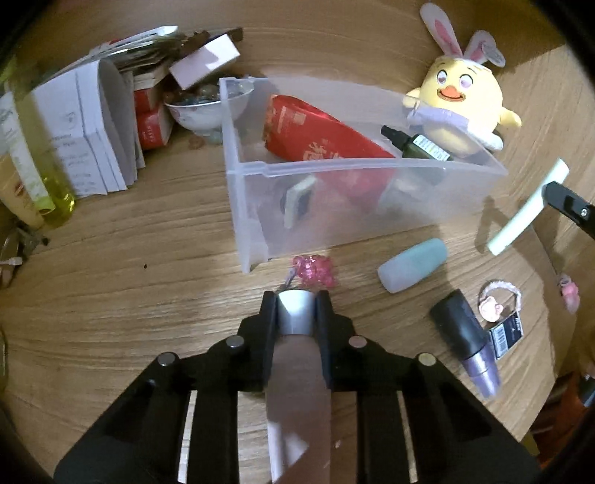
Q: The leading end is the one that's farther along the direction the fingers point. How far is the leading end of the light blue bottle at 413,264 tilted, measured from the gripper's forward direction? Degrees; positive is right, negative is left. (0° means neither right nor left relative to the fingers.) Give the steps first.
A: Ends: right 445,245; left 381,283
Axis, left to right (right, down, forward): [0.90, -0.31, 0.31]
Fingers: [-0.01, -0.27, 0.96]
Result: 67
